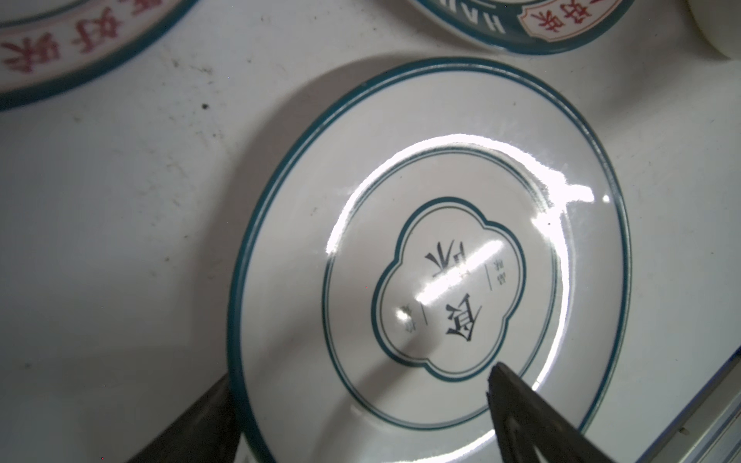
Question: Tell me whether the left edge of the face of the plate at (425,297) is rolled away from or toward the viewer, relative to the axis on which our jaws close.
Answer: Toward.

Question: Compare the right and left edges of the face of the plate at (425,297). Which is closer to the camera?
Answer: Left.

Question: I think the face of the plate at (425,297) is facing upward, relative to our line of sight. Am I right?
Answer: No.

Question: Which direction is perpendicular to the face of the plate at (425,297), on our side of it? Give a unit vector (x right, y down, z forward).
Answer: (0.30, 0.13, -0.95)

